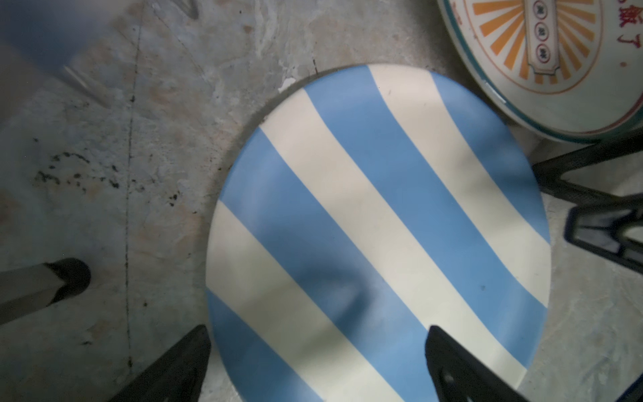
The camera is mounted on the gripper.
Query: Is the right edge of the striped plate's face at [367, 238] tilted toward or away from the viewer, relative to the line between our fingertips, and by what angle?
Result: 11 degrees away from the viewer
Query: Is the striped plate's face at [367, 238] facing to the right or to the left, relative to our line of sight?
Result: To the right
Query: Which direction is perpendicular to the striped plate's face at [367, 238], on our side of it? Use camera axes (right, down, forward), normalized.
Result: (0.22, -0.02, -0.98)
